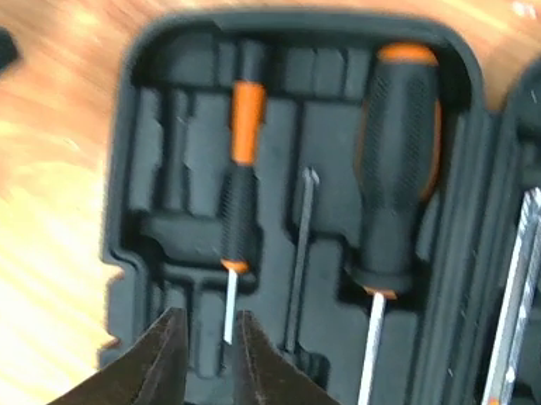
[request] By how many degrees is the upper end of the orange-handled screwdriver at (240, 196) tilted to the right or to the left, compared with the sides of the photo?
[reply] To the right by 5 degrees.
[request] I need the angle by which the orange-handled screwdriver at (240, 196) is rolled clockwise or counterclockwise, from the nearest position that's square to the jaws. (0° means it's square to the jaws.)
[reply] Clockwise by 5 degrees.
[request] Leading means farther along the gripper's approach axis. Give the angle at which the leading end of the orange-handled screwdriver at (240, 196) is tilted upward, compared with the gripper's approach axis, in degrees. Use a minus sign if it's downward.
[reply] 55
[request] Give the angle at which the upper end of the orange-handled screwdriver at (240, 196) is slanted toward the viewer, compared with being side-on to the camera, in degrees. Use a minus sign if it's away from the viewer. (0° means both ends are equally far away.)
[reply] 9
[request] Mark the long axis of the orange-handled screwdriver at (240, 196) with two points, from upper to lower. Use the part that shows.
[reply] (252, 41) and (228, 343)
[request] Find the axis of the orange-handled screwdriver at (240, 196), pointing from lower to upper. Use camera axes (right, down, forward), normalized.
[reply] x=0.09, y=-0.98, z=-0.16
